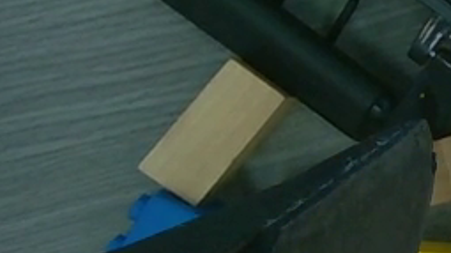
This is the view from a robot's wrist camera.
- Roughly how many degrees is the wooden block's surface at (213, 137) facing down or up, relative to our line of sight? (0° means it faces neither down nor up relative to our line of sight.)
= Down by 1 degree.
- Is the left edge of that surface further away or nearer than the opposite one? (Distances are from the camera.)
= Further away.
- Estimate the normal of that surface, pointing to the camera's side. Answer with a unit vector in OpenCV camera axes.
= [-0.35, 0.00, -0.94]
